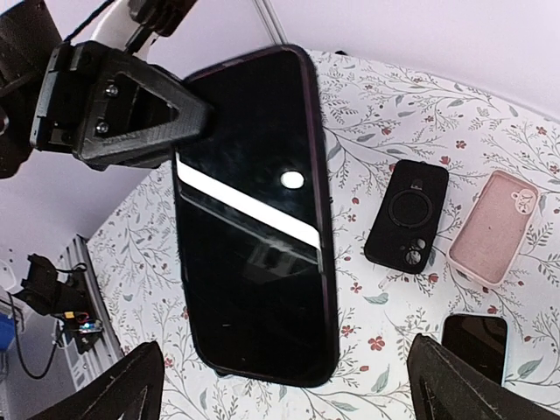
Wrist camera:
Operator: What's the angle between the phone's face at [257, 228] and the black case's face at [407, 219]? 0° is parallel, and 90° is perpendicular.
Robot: 32°
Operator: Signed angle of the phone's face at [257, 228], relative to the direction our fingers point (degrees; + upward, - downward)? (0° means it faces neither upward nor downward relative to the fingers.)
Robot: 25
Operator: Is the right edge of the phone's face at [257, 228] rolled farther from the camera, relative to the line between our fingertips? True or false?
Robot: false
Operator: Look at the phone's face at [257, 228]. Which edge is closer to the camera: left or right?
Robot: right
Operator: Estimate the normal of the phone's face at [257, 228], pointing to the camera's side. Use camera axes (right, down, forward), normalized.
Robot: [-0.43, 0.01, -0.90]
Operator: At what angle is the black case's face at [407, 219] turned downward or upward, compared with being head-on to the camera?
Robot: up by 30°
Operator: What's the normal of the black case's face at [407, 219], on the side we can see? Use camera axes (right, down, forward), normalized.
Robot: [-0.35, -0.53, -0.77]
